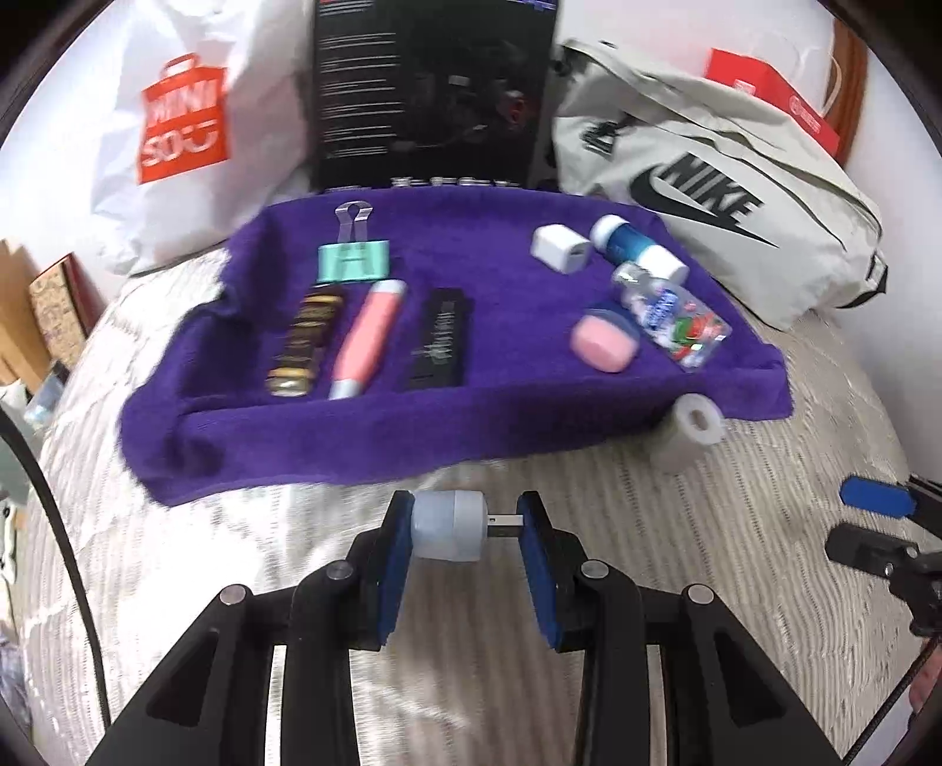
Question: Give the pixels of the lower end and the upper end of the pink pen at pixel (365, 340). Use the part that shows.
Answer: (339, 403) and (393, 277)

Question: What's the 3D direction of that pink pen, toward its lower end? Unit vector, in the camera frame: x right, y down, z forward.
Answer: [-0.13, 0.79, -0.61]

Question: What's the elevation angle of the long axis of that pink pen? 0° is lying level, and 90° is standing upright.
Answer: 2 deg

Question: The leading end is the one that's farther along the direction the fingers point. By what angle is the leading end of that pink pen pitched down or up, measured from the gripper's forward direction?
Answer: up by 41 deg

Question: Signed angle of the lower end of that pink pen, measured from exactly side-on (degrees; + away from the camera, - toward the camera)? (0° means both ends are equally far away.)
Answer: -41

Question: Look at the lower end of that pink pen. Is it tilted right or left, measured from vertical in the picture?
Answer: left

